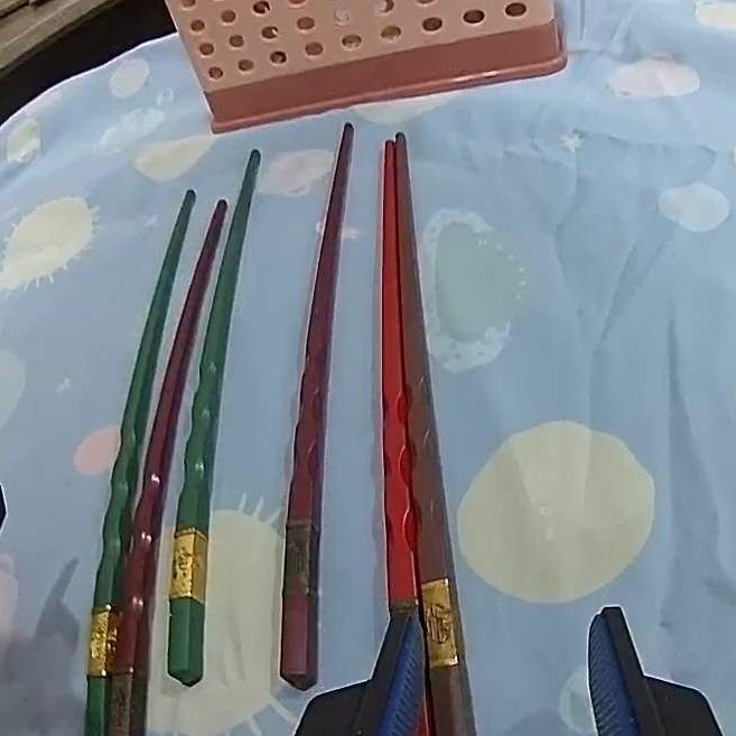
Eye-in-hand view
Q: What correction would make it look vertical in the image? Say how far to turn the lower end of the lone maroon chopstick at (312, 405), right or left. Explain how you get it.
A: Ends: lower (299, 690); upper (348, 124)
Result: turn it 5 degrees right
